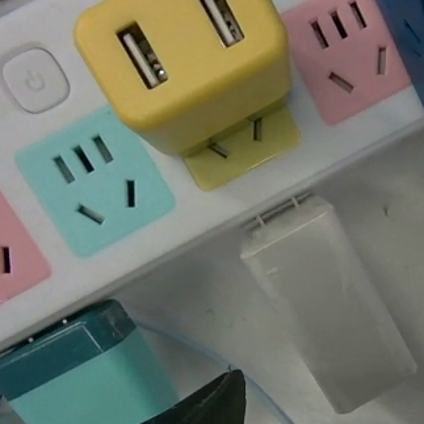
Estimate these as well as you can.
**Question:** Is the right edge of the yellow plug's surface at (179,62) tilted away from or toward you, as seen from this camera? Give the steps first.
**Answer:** Normal (right, down, forward): x=-0.18, y=0.01, z=-0.98
Result: toward

